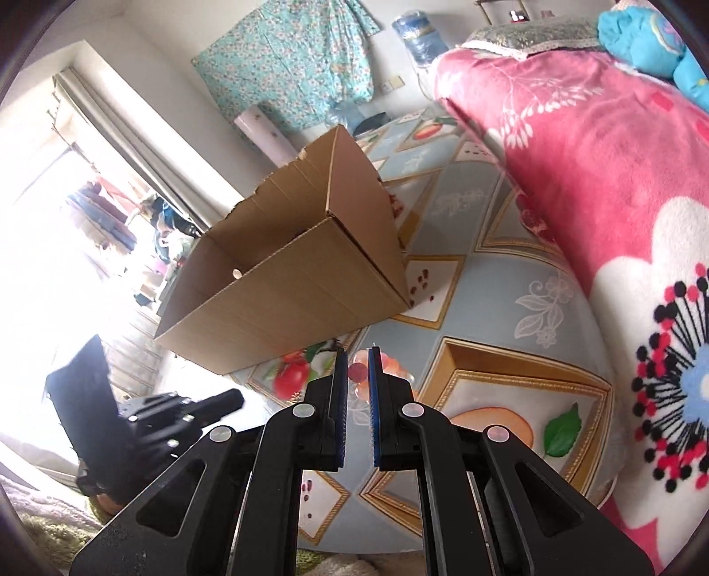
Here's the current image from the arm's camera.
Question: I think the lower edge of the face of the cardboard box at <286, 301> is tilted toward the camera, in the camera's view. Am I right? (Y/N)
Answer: N

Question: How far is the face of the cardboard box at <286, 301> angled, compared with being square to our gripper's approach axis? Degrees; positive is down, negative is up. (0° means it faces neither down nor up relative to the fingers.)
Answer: 37

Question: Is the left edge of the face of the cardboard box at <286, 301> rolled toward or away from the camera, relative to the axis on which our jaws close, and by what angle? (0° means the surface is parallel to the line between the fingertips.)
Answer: 4 degrees toward

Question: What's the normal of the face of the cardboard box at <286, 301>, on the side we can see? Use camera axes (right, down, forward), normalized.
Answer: [0.05, 0.78, -0.62]

